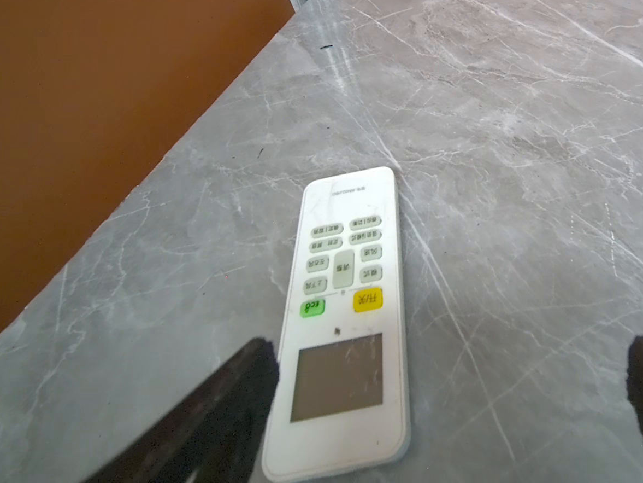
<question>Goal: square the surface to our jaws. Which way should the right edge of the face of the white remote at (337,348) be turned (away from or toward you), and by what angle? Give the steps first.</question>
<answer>Normal (right, down, forward): (-0.34, -0.50, -0.80)
Line between the fingertips: (0.95, 0.03, -0.32)
Result: turn it 5 deg away from me</answer>
